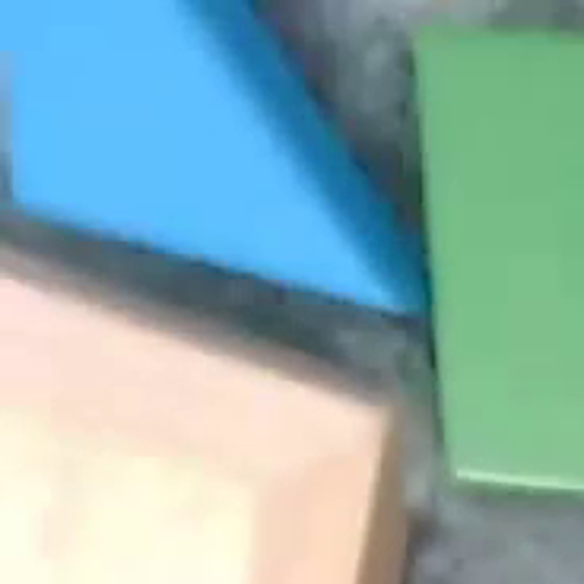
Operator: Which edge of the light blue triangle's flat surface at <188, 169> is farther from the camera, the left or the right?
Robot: the left edge
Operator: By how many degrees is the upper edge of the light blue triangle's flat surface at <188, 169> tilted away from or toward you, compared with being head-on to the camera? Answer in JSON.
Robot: {"direction": "toward", "degrees": 2}
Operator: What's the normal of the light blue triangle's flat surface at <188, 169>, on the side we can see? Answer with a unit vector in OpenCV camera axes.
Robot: (-0.51, 0.09, -0.85)
